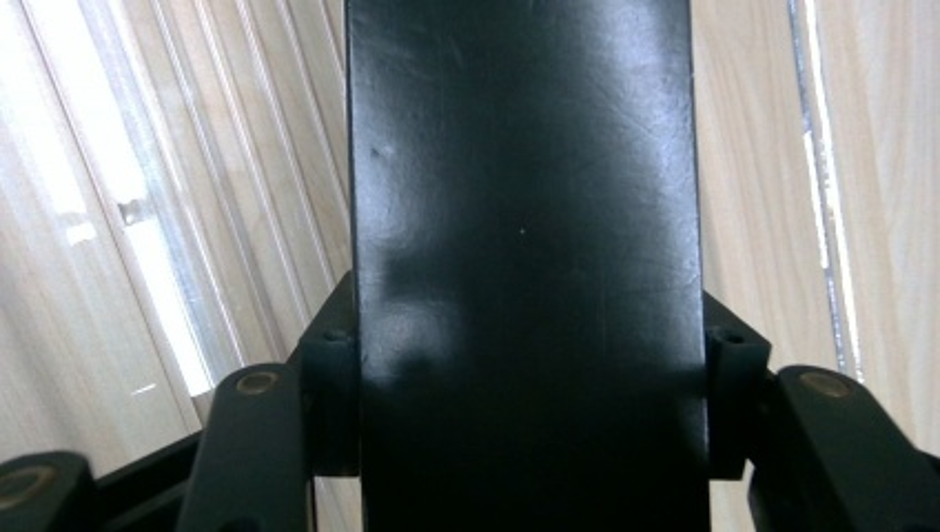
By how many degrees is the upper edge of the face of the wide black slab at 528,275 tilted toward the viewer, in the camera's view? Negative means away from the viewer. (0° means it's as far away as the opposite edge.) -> 1
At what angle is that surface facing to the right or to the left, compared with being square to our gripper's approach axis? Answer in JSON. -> {"direction": "none", "degrees": 0}
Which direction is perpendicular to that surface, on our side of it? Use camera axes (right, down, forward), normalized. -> x=0.01, y=-0.01, z=-1.00
